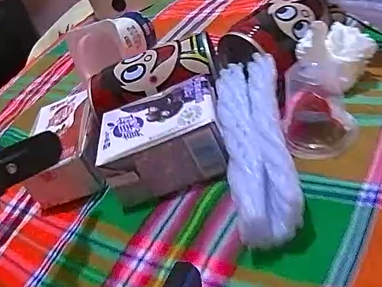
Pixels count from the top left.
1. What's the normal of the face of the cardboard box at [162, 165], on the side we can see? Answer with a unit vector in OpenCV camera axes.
x=0.02, y=0.56, z=-0.83
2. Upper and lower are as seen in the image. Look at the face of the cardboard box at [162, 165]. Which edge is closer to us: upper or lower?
The upper edge
